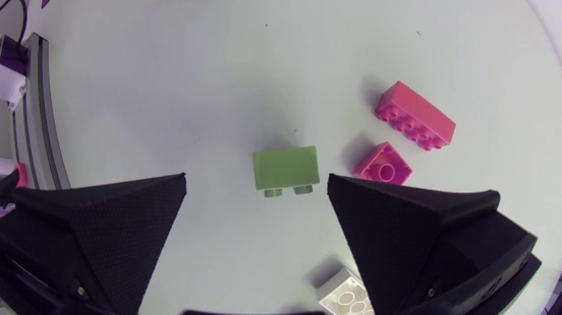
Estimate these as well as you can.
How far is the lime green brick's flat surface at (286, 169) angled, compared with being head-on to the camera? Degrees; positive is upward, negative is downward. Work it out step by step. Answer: Normal (right, down, forward): [0.00, -0.05, -1.00]
Result: 0
